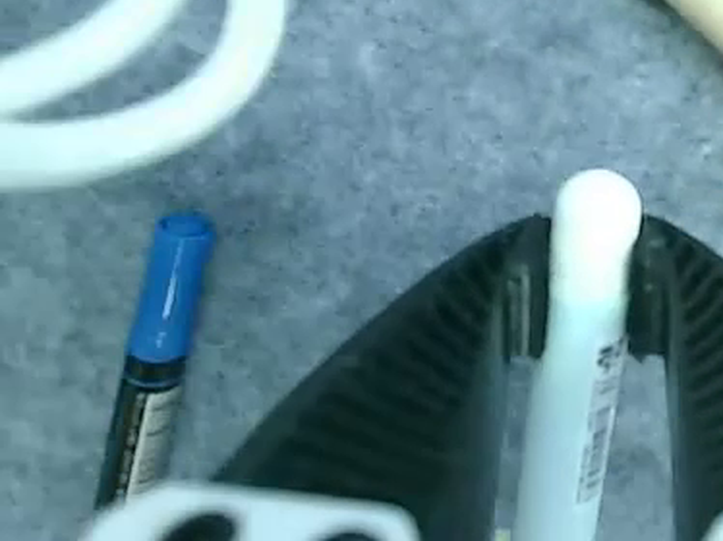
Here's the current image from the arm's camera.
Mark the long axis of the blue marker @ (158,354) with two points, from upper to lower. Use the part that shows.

(190,214) and (124,508)

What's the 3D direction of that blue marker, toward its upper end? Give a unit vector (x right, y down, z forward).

(0.21, -0.85, -0.48)

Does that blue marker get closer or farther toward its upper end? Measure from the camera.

closer

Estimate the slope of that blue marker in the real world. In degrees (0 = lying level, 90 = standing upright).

3 degrees

